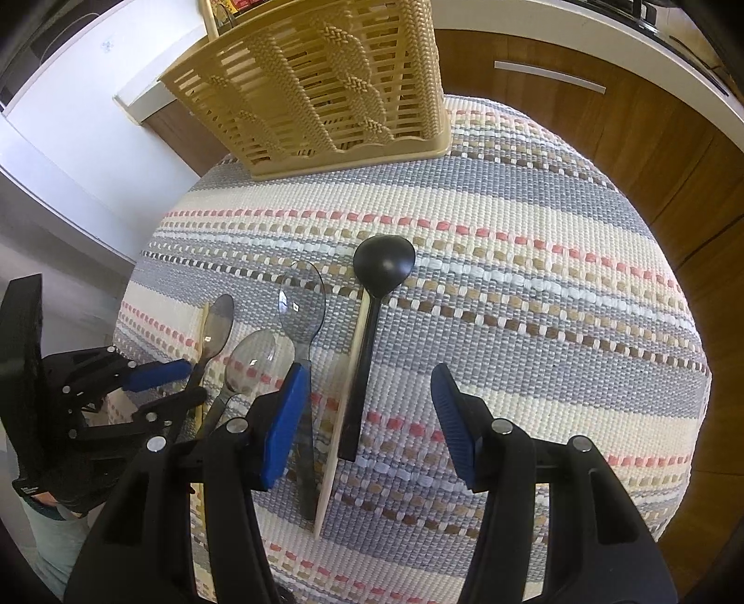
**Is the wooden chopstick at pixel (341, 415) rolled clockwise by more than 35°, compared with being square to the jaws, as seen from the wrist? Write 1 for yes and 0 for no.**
0

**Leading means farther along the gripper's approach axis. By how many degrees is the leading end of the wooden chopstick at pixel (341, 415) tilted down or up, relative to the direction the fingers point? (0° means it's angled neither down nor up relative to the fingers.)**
Up by 60°.

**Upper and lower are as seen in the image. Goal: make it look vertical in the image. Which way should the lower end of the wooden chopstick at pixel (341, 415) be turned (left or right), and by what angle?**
Turn it right by 12°.

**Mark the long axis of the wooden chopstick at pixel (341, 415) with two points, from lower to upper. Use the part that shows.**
(315, 538) and (368, 290)

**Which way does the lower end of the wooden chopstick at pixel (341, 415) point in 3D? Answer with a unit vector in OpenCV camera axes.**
(-0.20, 0.95, -0.25)

